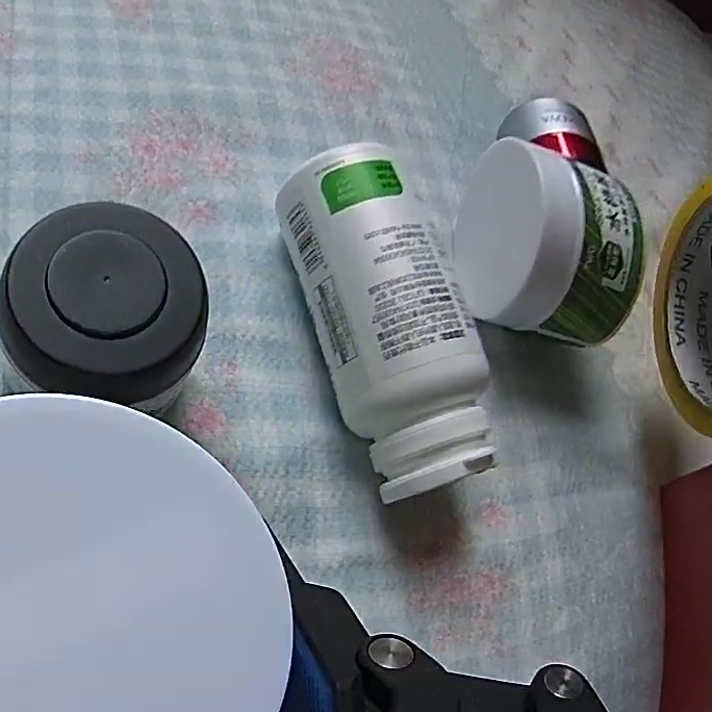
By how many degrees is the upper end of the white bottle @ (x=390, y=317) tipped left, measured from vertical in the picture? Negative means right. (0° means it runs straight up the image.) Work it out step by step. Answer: Ends: upper (x=327, y=150); lower (x=437, y=488)
Result: 18
